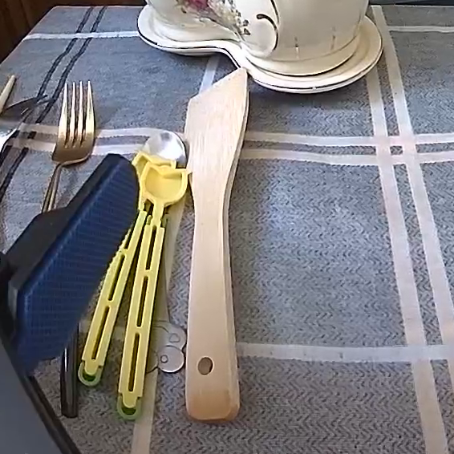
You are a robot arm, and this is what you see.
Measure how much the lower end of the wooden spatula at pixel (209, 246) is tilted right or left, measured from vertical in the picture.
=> 0°
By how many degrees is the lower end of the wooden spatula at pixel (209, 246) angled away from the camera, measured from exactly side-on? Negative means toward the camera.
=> -38
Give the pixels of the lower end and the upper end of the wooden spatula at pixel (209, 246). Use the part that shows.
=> (214, 421) and (216, 67)
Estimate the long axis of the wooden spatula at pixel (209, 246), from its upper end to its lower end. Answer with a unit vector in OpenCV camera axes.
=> (0.00, 0.82, -0.57)
